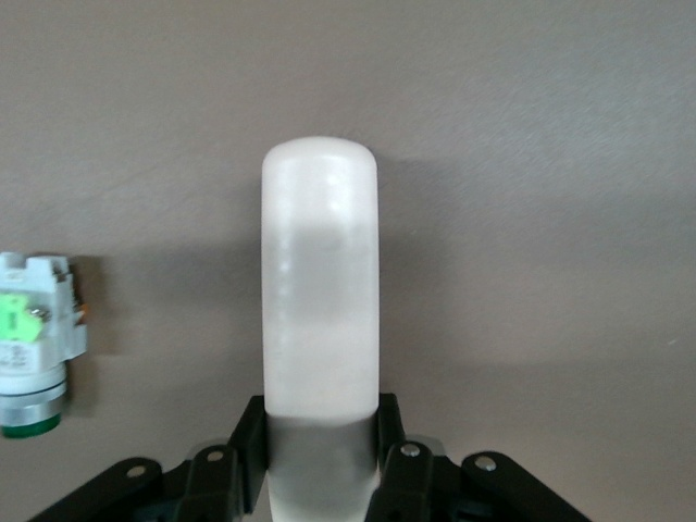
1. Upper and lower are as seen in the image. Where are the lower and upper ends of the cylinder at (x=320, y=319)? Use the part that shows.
(x=321, y=521) and (x=319, y=137)
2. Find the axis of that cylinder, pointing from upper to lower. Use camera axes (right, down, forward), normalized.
[0.00, 1.00, 0.05]
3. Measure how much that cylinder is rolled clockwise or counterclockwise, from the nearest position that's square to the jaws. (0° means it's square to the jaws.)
CW by 1°
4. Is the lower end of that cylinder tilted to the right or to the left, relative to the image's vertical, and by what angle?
0°
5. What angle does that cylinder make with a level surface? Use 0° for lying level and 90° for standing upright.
5°
